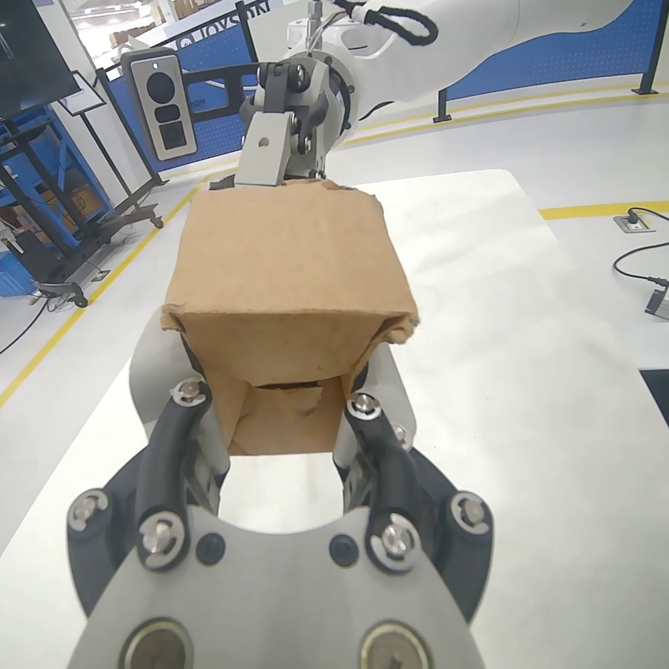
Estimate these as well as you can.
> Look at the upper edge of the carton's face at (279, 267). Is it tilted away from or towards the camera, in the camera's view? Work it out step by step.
Normal (right, down, forward): (0.14, -0.58, -0.80)
Result: away
